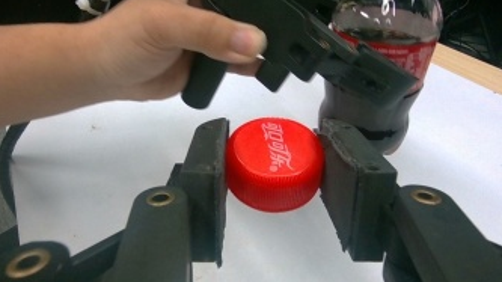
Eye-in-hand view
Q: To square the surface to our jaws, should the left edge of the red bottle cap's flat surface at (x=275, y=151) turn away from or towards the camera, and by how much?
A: turn it away from the camera by 1°
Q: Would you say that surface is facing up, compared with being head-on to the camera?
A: yes
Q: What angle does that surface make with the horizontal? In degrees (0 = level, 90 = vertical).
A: 6°
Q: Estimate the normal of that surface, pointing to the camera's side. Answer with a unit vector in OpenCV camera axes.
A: [0.05, -0.66, -0.75]
